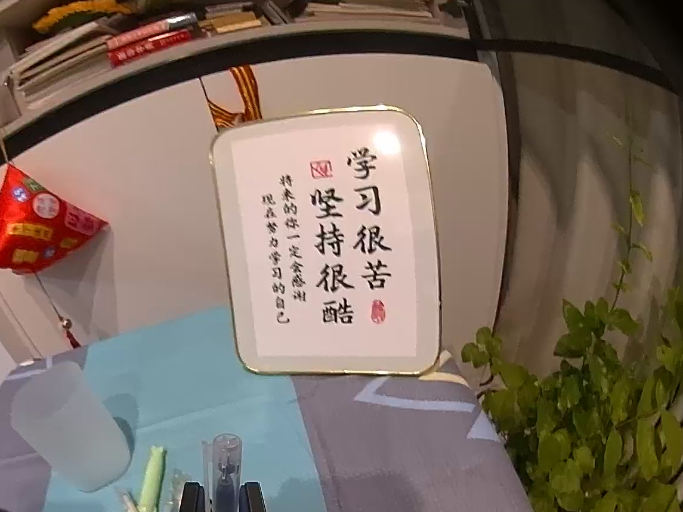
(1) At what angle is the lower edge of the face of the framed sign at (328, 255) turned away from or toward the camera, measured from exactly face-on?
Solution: 0 degrees
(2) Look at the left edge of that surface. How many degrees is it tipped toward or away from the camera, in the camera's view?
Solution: Away by 6 degrees
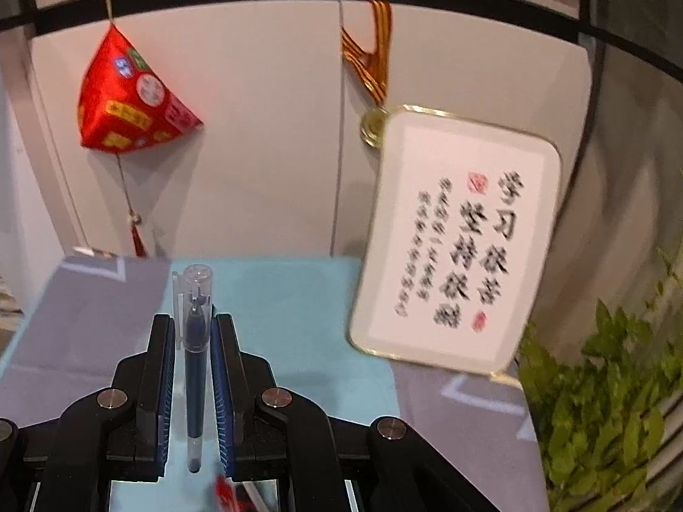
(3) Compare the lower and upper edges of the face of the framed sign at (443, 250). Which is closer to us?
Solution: Upper
